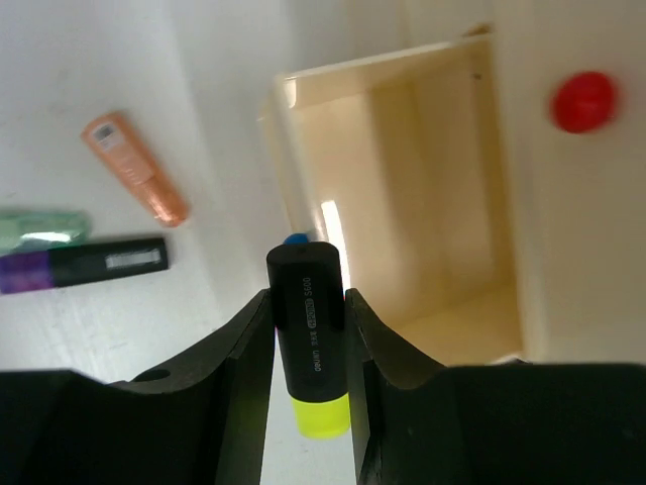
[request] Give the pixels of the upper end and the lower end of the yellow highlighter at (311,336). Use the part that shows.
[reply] (303,242) and (321,438)
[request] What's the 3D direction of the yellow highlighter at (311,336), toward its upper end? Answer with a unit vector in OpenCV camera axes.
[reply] x=-0.07, y=-0.95, z=-0.32
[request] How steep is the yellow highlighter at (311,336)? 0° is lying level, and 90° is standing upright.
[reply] 8 degrees.
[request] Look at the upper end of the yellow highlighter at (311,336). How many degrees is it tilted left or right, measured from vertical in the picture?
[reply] 5 degrees left.
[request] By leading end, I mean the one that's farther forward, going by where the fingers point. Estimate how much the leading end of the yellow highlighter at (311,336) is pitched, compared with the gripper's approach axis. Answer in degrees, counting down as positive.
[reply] -59
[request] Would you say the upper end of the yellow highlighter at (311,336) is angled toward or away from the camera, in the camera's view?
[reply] Toward the camera.
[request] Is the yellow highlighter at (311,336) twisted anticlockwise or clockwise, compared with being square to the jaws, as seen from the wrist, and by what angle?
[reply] 4 degrees anticlockwise.
